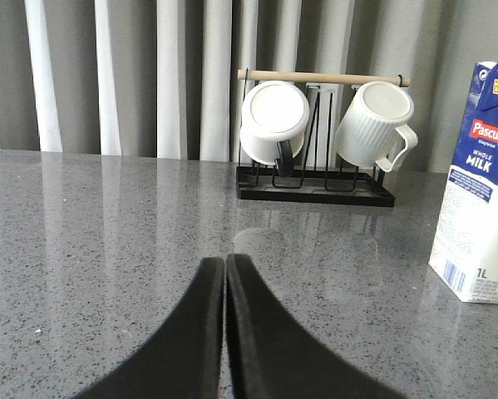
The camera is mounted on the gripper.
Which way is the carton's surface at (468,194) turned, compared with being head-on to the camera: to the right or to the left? left
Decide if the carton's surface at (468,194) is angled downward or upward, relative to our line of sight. up
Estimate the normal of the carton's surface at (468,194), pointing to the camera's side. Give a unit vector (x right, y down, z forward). (-0.99, -0.10, -0.13)
